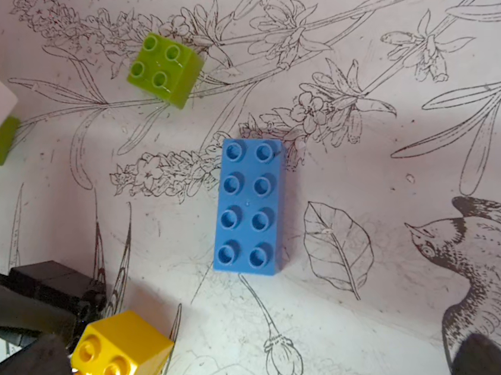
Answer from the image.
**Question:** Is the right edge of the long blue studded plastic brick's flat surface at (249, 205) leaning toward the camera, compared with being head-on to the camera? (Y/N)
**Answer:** Y

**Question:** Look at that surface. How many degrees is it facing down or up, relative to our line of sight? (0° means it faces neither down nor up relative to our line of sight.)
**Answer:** 4 deg up.

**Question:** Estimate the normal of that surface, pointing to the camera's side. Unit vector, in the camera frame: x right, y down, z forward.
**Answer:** x=-0.28, y=-0.10, z=-0.96

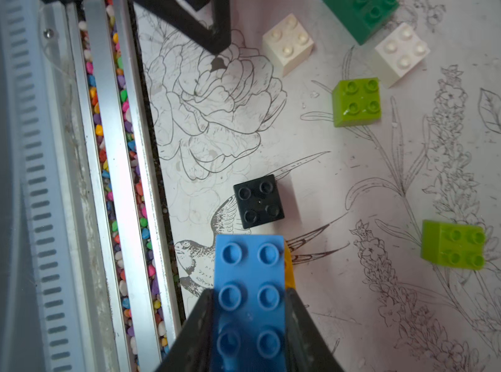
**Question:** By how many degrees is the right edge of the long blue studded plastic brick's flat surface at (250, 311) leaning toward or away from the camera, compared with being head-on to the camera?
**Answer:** 2 deg away.

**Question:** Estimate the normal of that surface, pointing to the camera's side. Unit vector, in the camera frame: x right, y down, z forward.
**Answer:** x=0.03, y=-0.23, z=-0.97

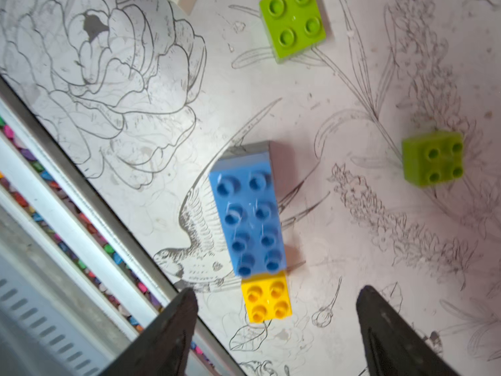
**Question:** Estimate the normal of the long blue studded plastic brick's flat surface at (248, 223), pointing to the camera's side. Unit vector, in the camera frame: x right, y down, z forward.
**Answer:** x=-0.03, y=0.37, z=-0.93

